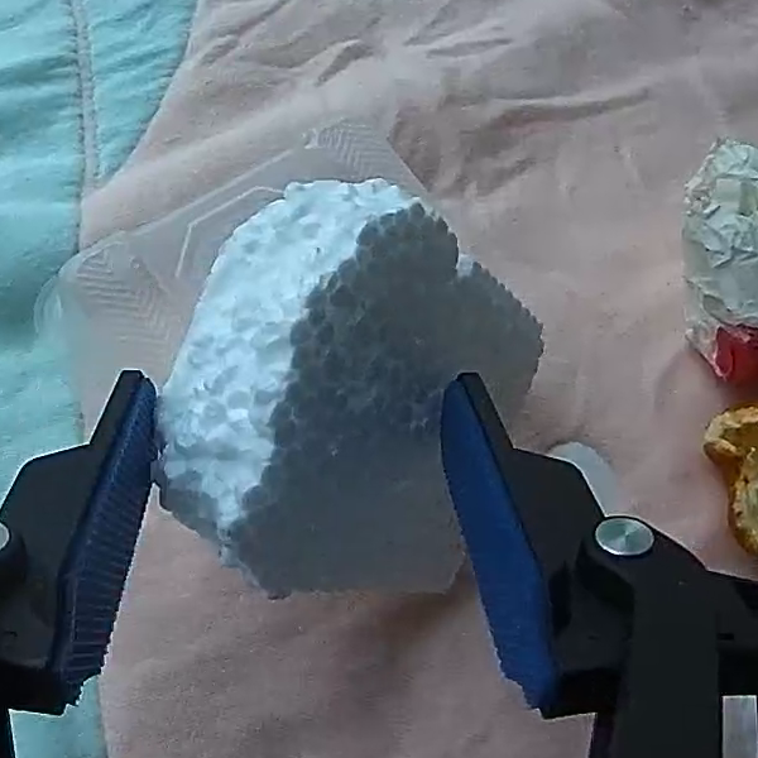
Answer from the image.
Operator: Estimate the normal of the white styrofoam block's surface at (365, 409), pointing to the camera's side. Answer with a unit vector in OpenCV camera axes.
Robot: (0.69, 0.23, -0.69)
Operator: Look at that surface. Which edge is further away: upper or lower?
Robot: the lower edge
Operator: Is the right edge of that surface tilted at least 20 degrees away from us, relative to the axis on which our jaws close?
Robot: yep
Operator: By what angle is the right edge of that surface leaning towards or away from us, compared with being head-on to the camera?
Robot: 45 degrees away from us
